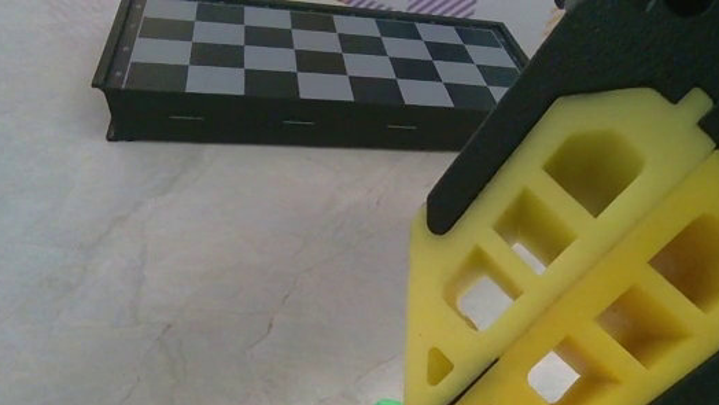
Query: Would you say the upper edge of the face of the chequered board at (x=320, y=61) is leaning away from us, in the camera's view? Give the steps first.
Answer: Normal (right, down, forward): (0.11, -0.79, -0.60)
Result: Yes
